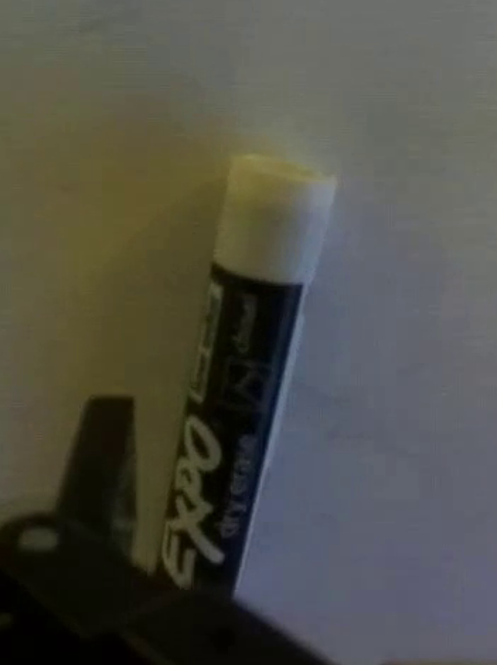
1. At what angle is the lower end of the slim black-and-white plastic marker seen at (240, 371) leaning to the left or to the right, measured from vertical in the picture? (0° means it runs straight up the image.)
14 degrees to the left.
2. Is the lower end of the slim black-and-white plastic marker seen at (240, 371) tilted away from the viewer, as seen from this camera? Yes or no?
Yes.
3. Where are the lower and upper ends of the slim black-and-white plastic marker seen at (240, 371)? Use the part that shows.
(187, 586) and (291, 163)
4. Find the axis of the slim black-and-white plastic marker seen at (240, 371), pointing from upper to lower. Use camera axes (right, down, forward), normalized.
[-0.23, 0.93, 0.30]
